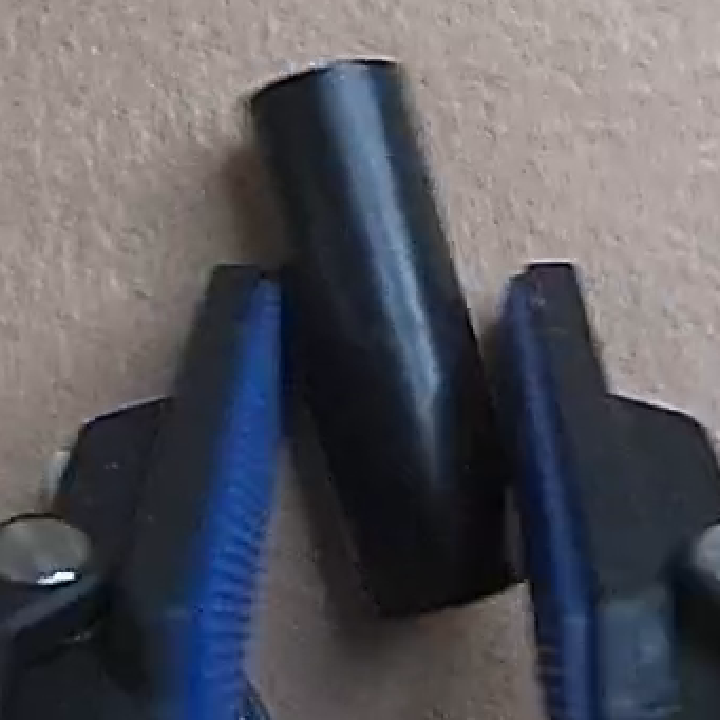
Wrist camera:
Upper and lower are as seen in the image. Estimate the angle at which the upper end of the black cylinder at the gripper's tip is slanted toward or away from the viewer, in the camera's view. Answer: toward the viewer by 1°
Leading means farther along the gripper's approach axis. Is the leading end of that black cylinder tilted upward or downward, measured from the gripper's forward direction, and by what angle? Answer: upward by 59°
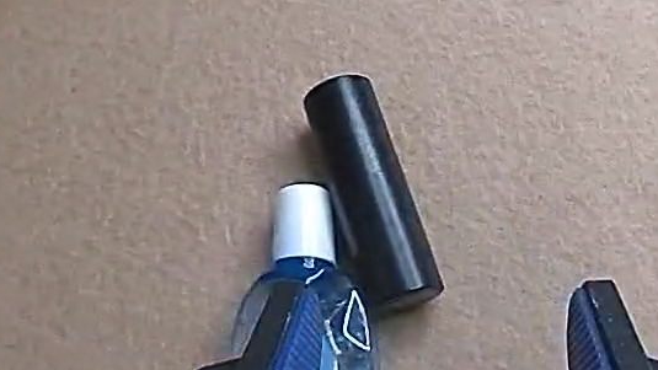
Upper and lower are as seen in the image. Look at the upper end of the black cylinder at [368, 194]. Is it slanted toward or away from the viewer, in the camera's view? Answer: away from the viewer
